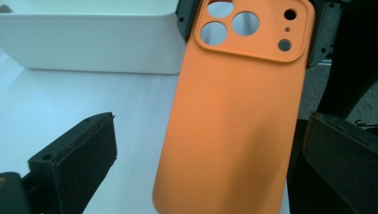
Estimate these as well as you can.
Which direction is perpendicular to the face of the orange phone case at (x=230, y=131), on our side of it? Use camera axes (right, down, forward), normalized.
x=-0.12, y=-0.09, z=-0.99
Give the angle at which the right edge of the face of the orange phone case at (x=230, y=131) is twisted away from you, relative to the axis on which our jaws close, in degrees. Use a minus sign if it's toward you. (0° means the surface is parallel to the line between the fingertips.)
-7
